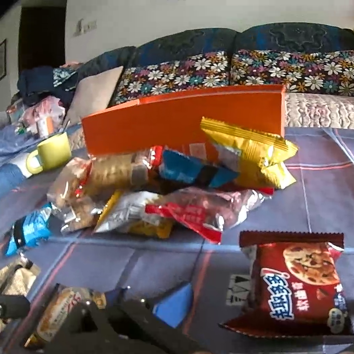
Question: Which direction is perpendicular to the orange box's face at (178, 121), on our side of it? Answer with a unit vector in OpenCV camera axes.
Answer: [-0.38, 0.41, -0.83]

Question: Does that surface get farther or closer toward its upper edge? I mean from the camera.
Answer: Closer.

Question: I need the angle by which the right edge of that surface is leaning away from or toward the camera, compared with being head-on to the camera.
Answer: Toward the camera by 24°.

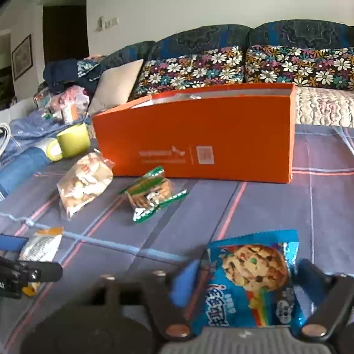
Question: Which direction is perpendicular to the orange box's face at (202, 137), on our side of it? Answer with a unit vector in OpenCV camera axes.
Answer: [-0.45, 0.47, -0.76]

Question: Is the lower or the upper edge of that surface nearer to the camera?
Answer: The upper edge.

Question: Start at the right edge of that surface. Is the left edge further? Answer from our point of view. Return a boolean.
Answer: True

